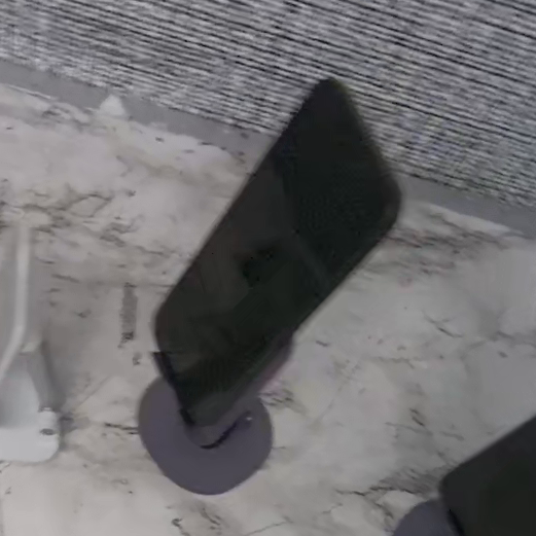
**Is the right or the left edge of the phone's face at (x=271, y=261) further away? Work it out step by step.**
Normal (right, down, forward): [-0.69, -0.13, -0.71]
Result: Left.

